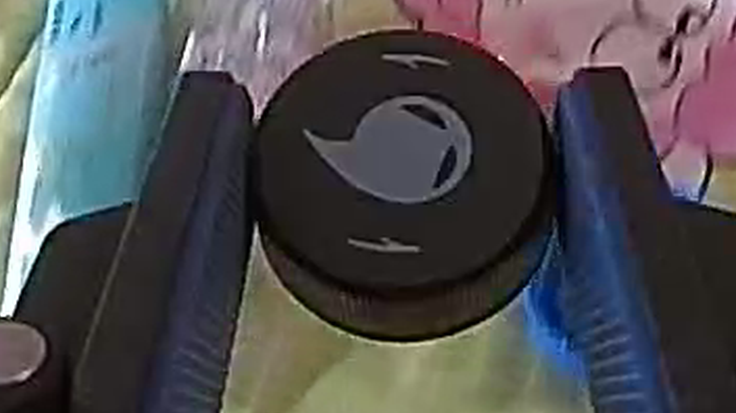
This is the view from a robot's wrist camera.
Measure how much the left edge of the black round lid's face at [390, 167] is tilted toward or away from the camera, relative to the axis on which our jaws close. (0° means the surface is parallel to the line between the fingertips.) 5° away from the camera
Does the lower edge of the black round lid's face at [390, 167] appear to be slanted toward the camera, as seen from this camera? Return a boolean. true
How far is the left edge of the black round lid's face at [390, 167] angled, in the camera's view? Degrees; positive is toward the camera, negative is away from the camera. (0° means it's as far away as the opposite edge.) -6
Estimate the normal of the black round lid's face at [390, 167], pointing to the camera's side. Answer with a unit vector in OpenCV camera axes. (-0.11, -0.42, -0.90)
